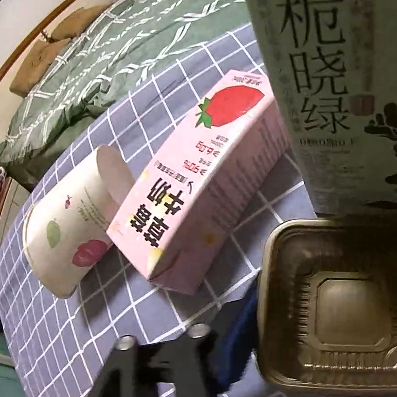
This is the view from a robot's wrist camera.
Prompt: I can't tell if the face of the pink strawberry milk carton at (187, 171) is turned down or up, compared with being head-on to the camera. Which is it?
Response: Up

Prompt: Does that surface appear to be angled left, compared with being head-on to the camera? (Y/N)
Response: Y

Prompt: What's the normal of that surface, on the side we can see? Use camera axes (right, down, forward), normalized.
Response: (-0.50, -0.45, -0.74)

